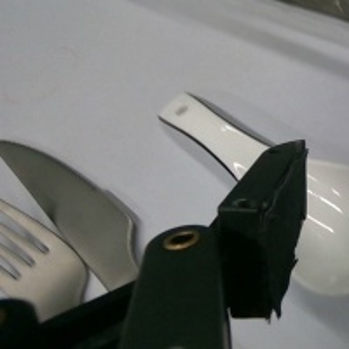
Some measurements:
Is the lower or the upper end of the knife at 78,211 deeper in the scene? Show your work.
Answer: Ends: upper 10,137; lower 137,276
Axis, lower to upper (right, down, forward): (-0.53, -0.50, 0.69)
Result: the upper end
